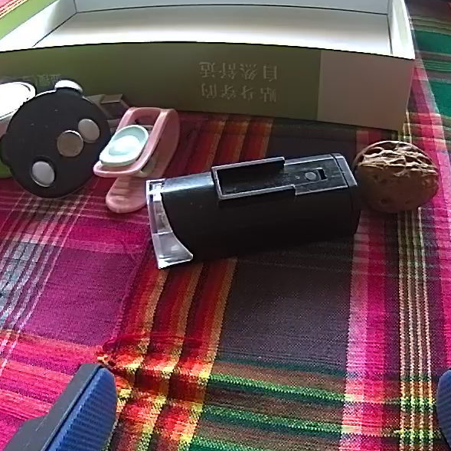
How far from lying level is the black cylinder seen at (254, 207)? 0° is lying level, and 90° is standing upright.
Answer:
1°
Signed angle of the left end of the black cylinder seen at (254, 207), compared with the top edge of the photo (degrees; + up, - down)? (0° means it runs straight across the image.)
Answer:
-11
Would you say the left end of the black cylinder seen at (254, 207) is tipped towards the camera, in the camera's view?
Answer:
yes
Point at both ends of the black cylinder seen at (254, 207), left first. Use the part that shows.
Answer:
(149, 227) and (358, 187)
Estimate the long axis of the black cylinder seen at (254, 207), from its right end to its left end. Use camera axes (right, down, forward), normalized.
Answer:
[-0.98, 0.19, -0.09]
